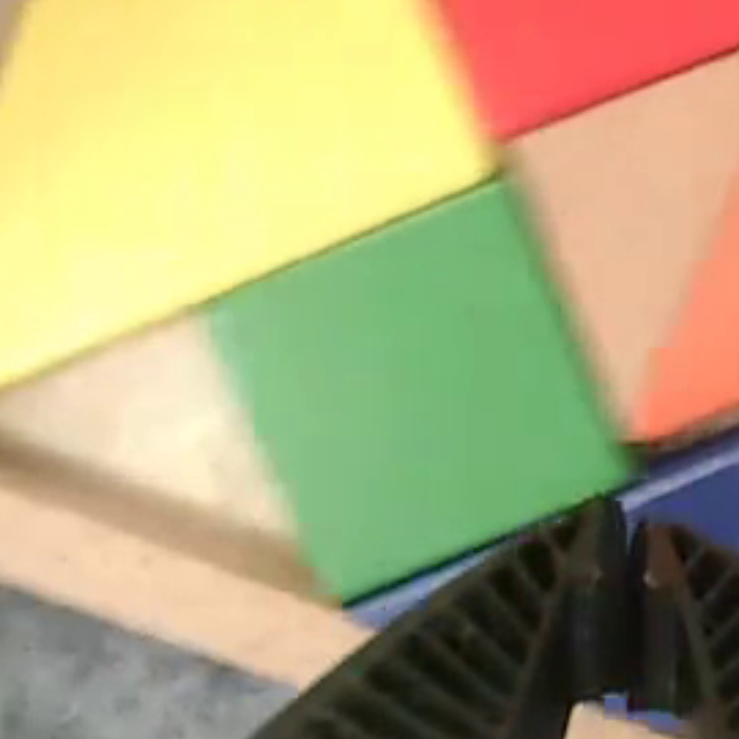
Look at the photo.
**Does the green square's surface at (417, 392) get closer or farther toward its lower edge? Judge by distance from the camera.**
farther

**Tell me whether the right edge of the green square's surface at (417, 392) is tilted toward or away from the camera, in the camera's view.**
toward the camera

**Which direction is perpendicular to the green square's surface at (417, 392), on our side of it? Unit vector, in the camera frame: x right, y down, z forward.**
(-0.23, 0.17, -0.96)

